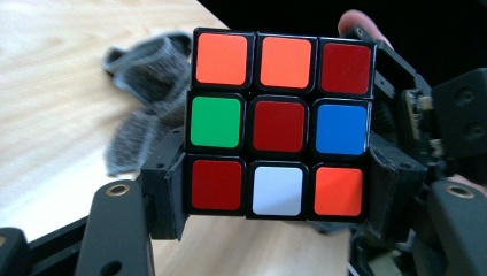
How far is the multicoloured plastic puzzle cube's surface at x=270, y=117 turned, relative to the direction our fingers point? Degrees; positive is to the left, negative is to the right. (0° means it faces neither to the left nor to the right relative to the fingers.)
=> 4
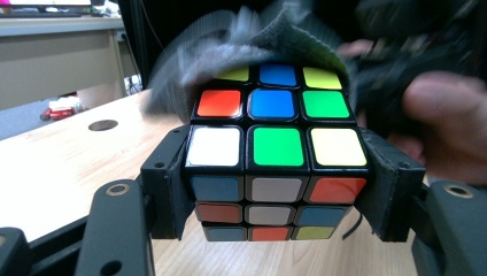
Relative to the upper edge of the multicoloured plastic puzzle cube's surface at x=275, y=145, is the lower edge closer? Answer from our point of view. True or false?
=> True.
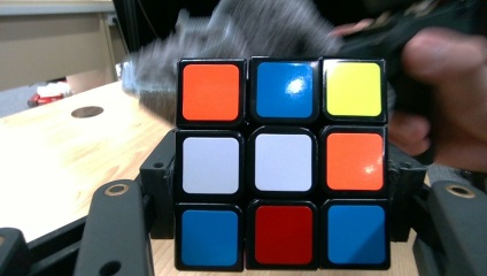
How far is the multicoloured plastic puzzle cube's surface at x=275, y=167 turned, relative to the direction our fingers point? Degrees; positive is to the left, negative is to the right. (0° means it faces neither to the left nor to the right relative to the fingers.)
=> 4
